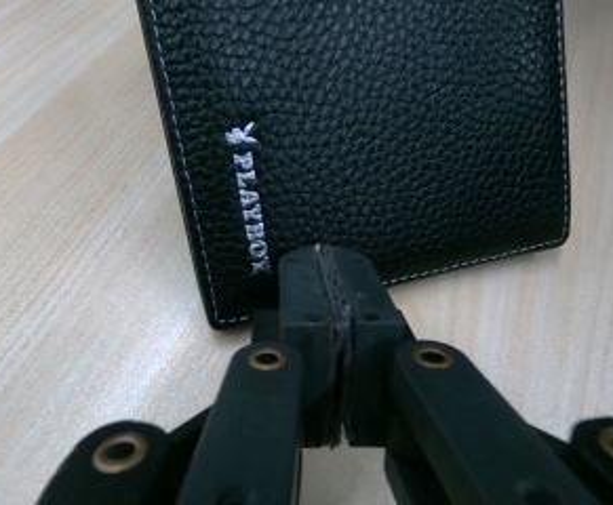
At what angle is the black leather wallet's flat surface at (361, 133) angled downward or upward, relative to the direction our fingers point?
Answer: Upward by 6°
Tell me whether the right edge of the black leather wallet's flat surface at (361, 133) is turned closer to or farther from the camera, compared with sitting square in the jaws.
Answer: Farther from the camera
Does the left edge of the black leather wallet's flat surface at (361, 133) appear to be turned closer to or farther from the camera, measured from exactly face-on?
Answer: Closer to the camera
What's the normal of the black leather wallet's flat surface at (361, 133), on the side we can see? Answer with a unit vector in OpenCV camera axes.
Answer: x=0.25, y=0.19, z=-0.95
